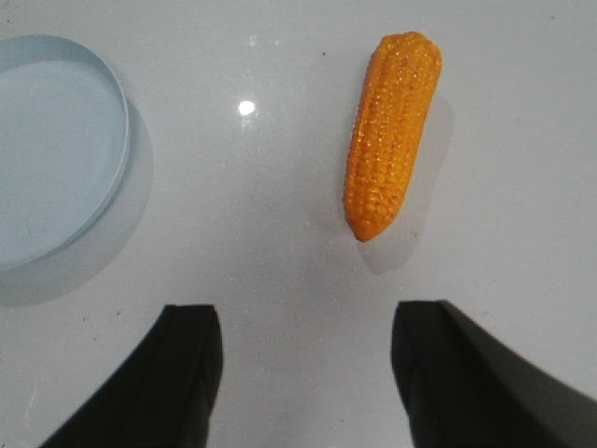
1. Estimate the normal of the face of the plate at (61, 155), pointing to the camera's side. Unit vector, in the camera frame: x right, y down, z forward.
(-0.11, -0.27, -0.96)
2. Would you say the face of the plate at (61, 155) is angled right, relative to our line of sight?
No
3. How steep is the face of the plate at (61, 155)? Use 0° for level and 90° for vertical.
0°
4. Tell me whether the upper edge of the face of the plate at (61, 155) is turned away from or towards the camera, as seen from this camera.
Away
